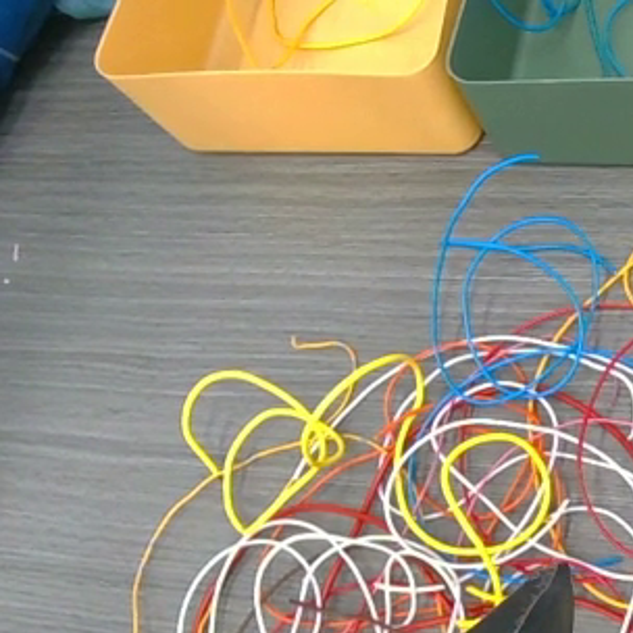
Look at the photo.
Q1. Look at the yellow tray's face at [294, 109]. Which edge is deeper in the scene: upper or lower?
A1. Lower.

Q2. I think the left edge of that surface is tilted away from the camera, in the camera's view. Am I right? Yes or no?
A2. Yes.

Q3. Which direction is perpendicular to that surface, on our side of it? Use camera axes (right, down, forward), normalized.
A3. [-0.24, 0.91, -0.33]

